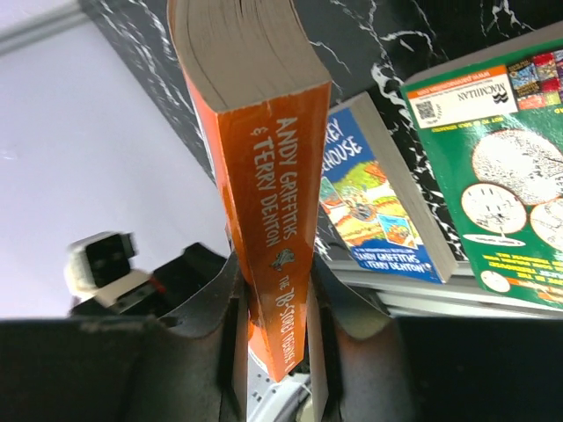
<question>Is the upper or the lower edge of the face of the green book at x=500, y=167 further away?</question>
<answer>Lower</answer>
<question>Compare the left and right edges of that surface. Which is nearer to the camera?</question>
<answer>Right</answer>
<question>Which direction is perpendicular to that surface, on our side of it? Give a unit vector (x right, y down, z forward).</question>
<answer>[-0.73, 0.59, -0.36]</answer>
